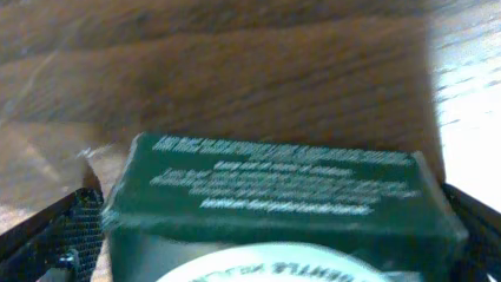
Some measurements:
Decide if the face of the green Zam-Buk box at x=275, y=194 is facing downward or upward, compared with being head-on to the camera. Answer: Up.
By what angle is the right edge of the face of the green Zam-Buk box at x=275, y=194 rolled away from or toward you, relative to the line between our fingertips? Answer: 3° away.
